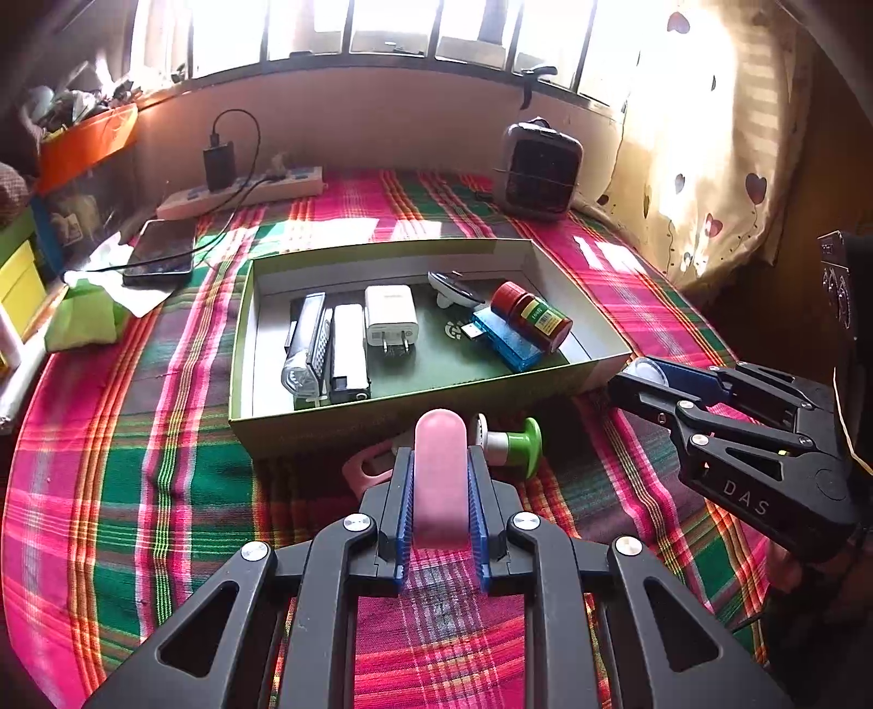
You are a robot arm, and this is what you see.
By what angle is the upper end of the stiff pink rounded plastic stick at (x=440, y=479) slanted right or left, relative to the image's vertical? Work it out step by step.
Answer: Ends: upper (x=443, y=409); lower (x=437, y=549)
Result: 2 deg right
